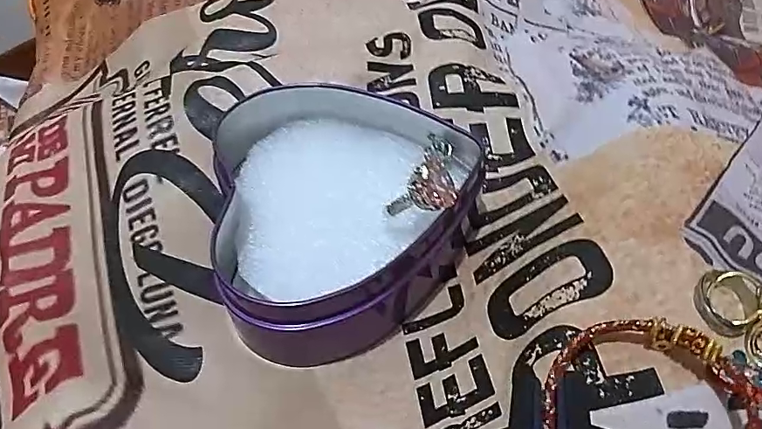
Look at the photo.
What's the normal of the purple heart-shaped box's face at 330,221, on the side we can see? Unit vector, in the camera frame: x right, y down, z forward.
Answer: x=-0.13, y=-0.65, z=-0.75
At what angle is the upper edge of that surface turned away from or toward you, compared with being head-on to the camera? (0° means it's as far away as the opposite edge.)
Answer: 41° away from me
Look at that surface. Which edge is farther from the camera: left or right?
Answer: The left edge
